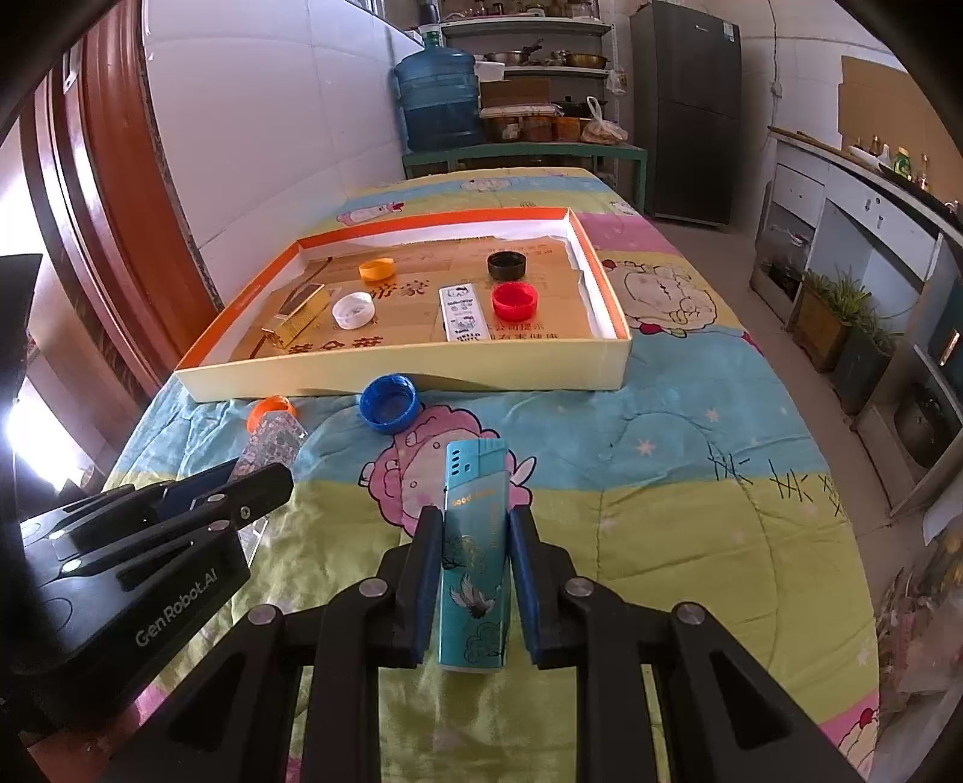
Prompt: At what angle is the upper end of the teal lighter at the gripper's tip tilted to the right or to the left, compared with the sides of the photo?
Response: 0 deg

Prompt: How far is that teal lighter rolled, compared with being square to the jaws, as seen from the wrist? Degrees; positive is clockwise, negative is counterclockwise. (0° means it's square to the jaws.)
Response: 0

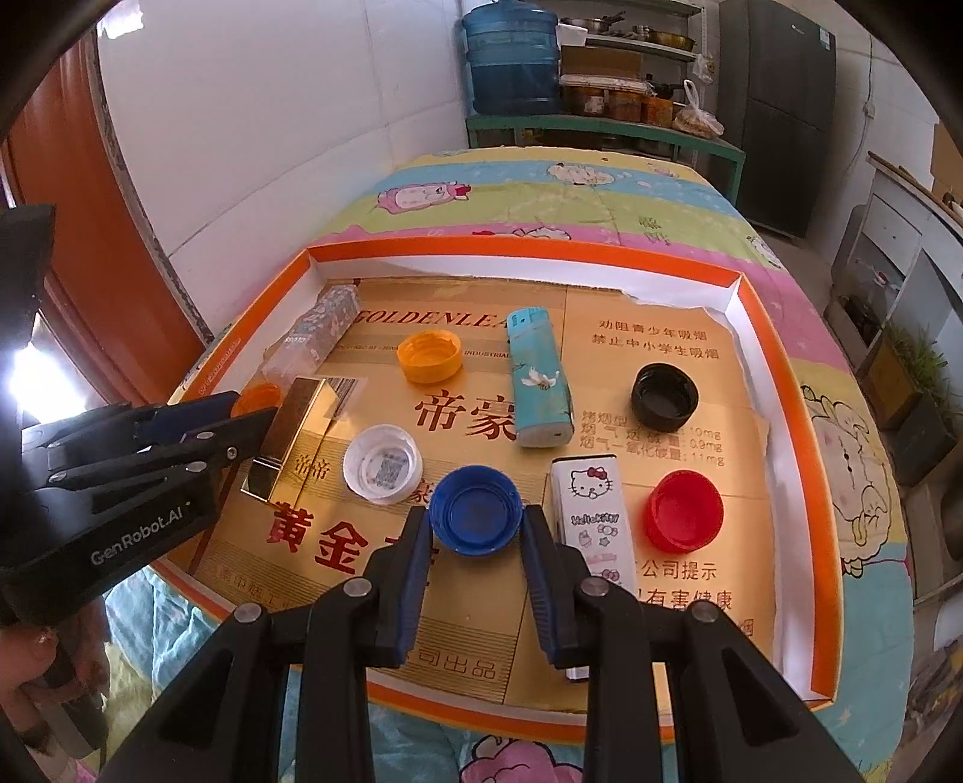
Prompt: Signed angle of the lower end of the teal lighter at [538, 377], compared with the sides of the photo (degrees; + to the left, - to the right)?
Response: -9

